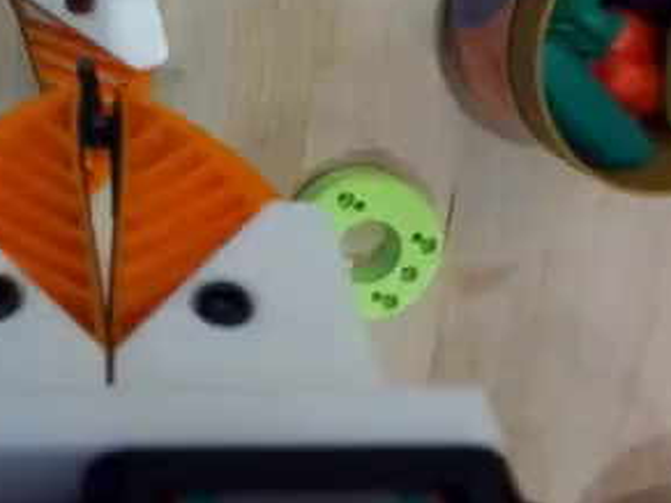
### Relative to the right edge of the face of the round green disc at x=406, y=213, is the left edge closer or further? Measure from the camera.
closer

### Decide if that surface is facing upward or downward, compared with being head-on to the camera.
down

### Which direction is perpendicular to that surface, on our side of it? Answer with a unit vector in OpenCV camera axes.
(0.37, 0.40, -0.84)

